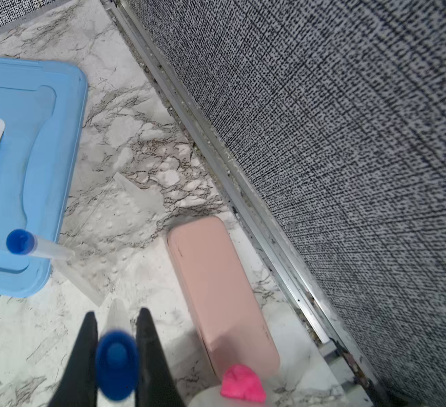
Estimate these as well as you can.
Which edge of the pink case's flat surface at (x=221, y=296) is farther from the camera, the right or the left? the right edge
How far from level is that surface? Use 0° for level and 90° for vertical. 0 deg
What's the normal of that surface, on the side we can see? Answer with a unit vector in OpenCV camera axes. [0.37, -0.23, -0.90]
